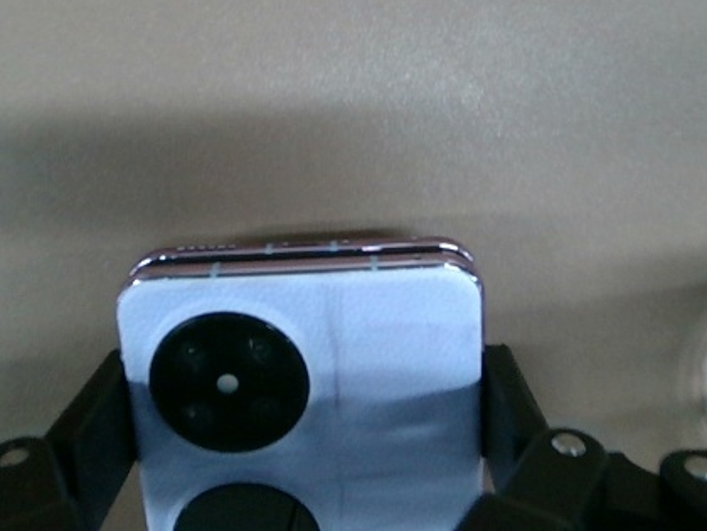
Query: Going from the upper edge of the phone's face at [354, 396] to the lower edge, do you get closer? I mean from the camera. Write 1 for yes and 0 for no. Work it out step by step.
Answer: Normal (right, down, forward): x=0.07, y=0.37, z=-0.93
Result: 0
